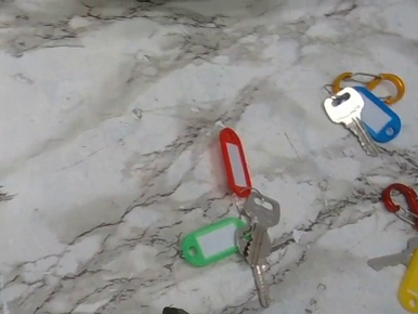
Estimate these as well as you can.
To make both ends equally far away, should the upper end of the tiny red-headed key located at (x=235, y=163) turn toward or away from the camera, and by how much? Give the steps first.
Ends: upper (x=226, y=127); lower (x=244, y=197)
Axis, lower to upper (right, down, forward): (-0.25, -0.91, 0.32)
Result: turn it 17 deg toward the camera
